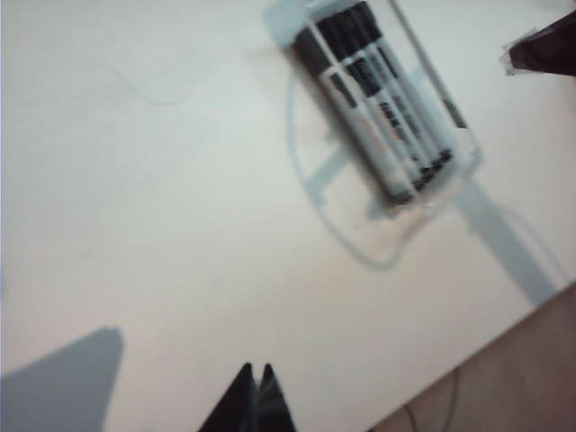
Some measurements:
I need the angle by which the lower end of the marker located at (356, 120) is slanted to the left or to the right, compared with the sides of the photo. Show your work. Ends: lower (410, 201); upper (299, 32)
Result: 33° right
